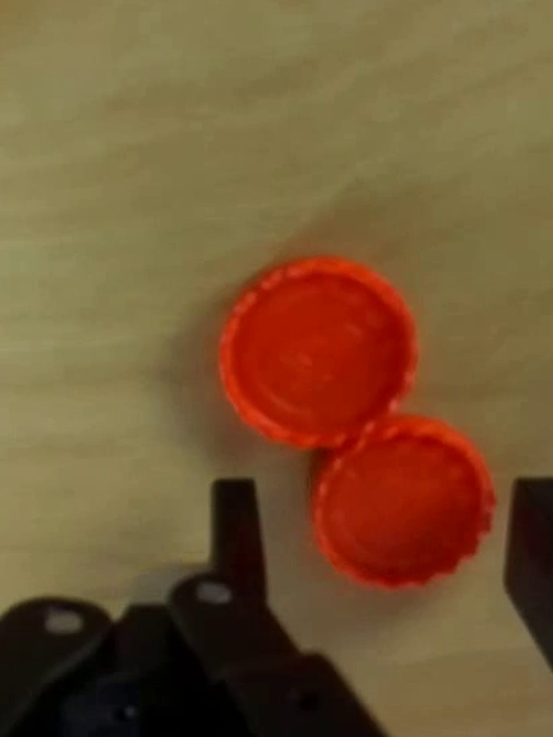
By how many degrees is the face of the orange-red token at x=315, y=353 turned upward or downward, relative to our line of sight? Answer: downward by 16 deg
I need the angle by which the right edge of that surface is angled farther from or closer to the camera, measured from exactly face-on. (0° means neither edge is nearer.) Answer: farther from the camera by 6 deg
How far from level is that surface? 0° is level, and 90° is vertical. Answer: 4 deg
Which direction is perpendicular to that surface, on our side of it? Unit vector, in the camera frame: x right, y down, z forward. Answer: (0.06, 0.30, -0.95)
